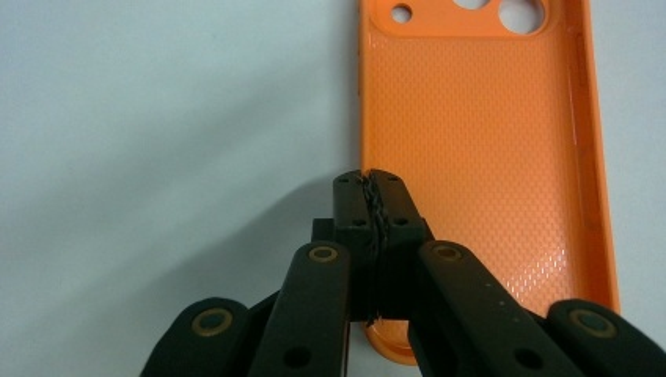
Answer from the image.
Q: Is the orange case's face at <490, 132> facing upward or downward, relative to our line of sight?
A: upward
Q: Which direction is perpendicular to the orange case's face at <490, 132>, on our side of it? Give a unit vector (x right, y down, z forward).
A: x=-0.02, y=-0.16, z=-0.99
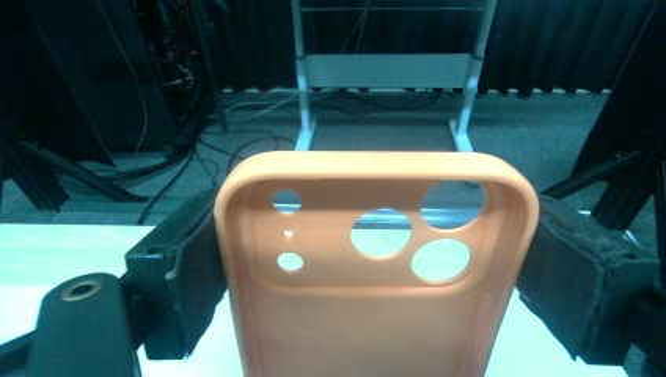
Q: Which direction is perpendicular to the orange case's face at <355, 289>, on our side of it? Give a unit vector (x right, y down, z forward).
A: x=-0.01, y=0.36, z=-0.93
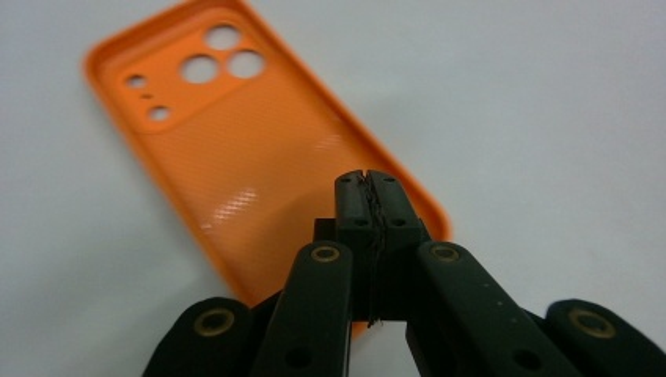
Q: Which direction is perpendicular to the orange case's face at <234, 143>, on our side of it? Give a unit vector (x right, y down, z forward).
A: x=0.05, y=-0.37, z=-0.93
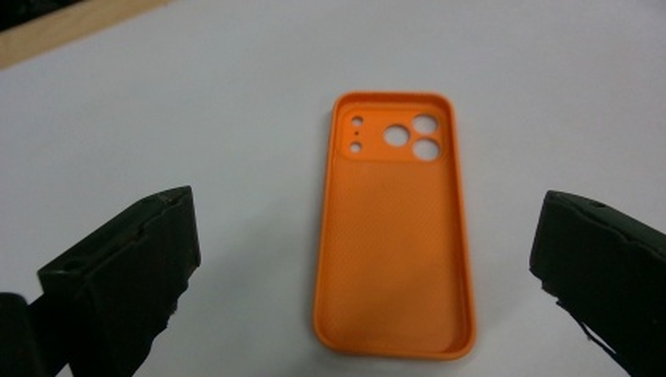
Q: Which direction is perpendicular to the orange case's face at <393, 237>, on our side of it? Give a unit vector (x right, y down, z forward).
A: x=-0.04, y=-0.47, z=-0.88
